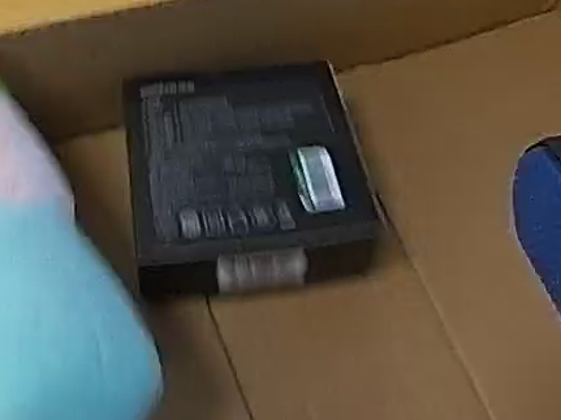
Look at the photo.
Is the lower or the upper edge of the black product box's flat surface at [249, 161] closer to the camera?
Lower
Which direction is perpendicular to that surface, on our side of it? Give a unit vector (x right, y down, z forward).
(0.09, -0.55, -0.83)
